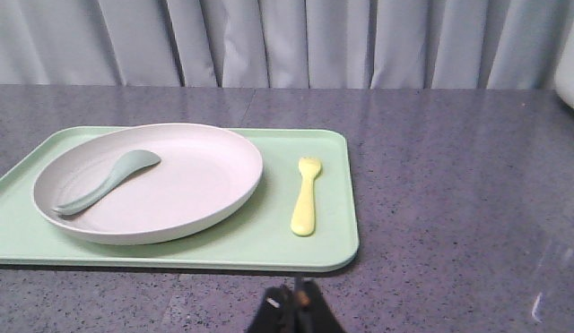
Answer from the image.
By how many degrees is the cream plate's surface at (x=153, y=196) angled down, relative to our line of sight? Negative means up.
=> -55
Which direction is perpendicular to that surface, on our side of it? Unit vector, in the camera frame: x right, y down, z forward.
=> (0.03, -0.85, -0.52)
